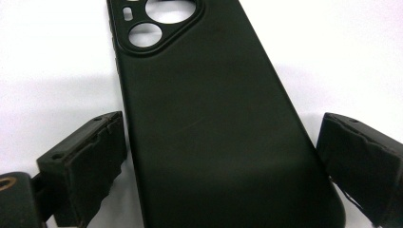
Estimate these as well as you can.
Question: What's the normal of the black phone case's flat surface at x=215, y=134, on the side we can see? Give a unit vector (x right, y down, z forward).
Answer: x=0.03, y=-0.37, z=-0.93

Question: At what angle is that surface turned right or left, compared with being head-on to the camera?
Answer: 5° right.

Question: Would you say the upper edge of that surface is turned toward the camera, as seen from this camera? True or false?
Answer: False.

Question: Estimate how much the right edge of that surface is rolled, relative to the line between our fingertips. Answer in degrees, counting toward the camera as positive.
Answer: -2

